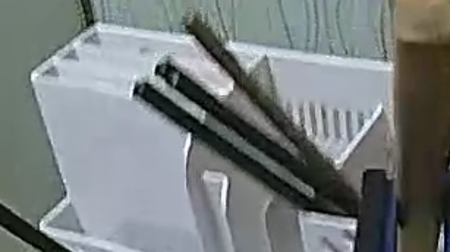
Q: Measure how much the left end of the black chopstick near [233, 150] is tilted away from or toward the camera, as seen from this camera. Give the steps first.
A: Ends: left [136, 82]; right [331, 215]
Axis, right to left (right, down, forward): x=-0.74, y=-0.51, z=-0.45
Result: toward by 28°
